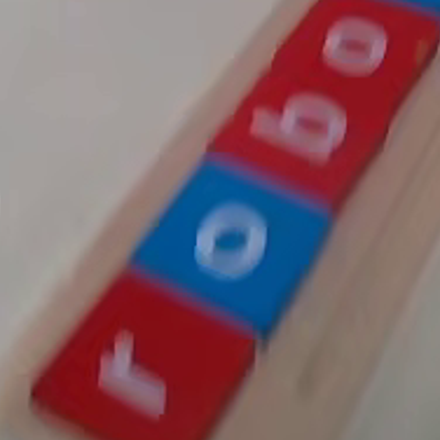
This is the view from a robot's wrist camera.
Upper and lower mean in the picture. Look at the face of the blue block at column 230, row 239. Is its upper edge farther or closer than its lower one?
farther
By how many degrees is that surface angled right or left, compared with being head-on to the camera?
left by 3 degrees
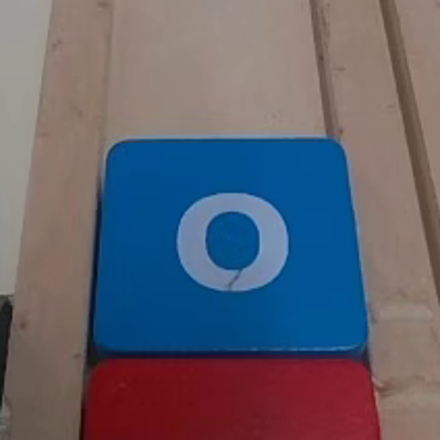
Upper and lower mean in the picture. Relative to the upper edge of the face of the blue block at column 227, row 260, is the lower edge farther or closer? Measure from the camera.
closer
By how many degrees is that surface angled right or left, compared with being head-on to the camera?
right by 2 degrees
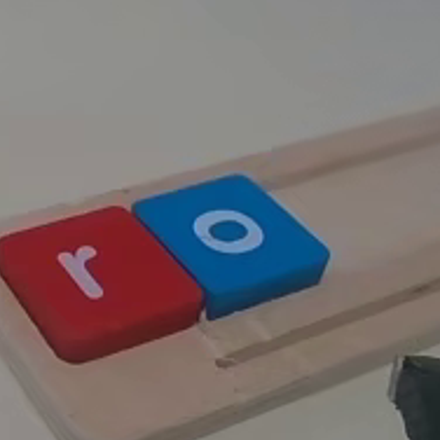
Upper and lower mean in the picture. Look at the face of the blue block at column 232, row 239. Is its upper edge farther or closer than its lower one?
farther
